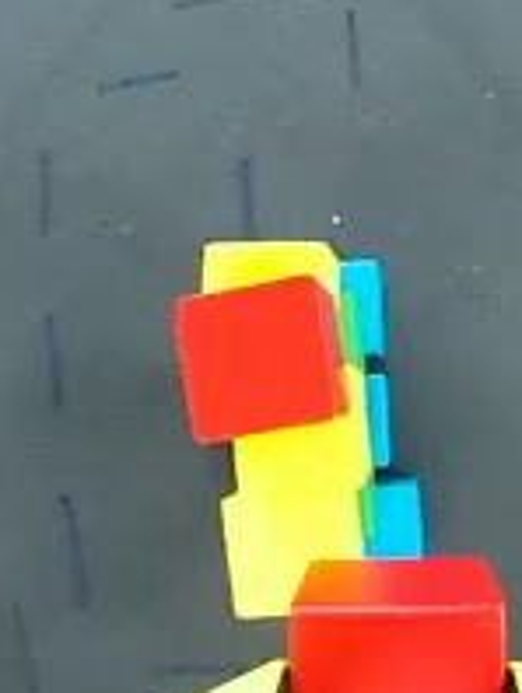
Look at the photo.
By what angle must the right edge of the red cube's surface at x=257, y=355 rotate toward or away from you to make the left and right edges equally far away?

Turn it 12 deg away from me

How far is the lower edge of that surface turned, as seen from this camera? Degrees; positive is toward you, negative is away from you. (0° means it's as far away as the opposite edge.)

6

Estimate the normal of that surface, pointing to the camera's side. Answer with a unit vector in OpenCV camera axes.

[-0.21, -0.12, -0.97]

